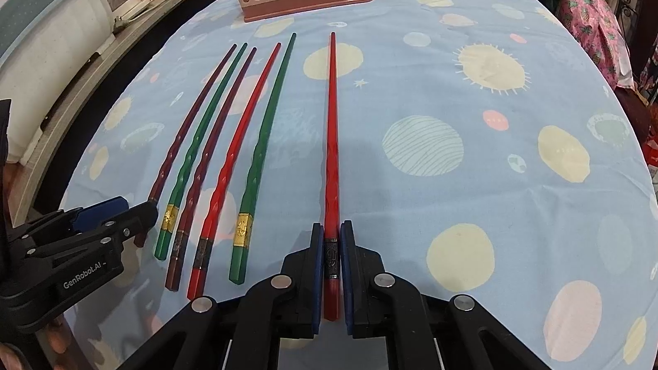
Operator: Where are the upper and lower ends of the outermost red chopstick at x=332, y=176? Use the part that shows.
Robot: x=333, y=32 and x=330, y=320
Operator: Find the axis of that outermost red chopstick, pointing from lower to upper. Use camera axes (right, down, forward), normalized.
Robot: (0.01, -0.87, 0.49)
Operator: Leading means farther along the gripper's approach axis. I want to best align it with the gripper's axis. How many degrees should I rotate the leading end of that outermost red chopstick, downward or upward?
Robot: turn it down by 42°
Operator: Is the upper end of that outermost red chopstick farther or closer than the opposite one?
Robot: farther
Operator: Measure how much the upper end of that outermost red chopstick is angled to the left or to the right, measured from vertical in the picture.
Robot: right by 1°
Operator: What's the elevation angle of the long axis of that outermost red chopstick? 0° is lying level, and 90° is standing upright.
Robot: 1°
